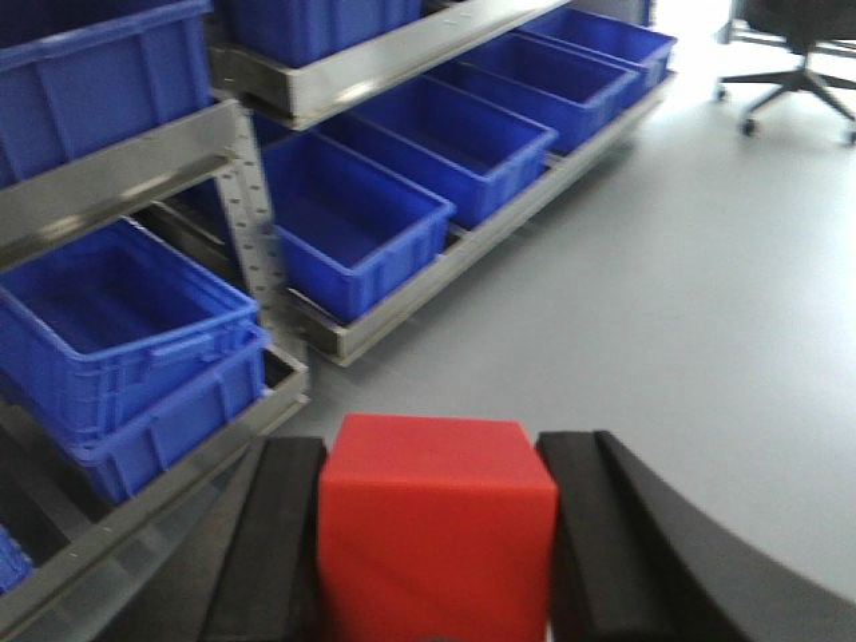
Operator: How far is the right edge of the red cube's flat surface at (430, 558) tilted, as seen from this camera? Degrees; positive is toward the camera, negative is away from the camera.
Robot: -3
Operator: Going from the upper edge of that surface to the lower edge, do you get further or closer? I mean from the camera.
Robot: Further
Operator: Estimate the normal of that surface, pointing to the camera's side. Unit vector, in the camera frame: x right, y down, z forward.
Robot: [0.04, 0.22, -0.97]
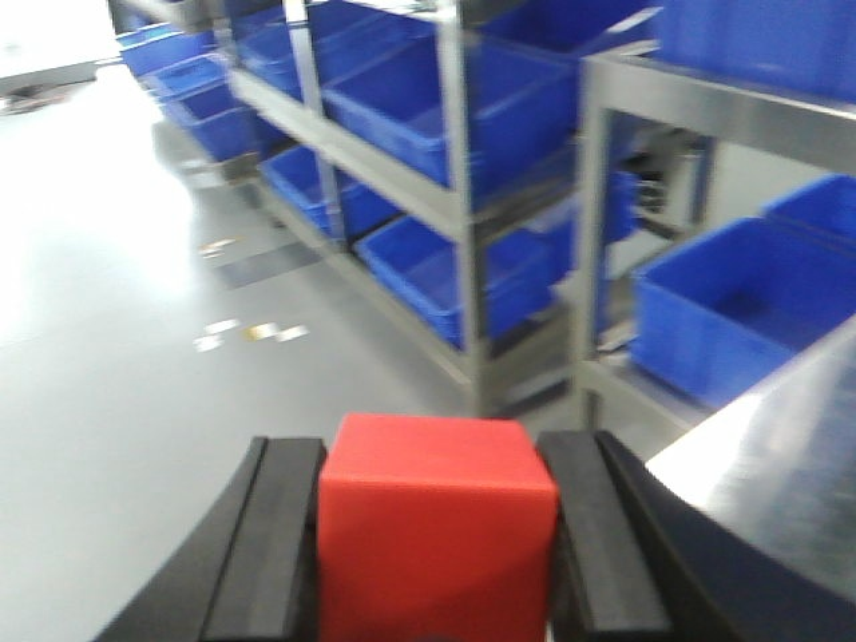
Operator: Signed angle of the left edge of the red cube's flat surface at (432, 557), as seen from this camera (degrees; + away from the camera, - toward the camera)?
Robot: -5
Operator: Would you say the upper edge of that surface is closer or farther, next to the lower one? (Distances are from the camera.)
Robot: Closer
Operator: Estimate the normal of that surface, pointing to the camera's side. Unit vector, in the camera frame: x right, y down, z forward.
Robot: [0.07, 0.33, -0.94]
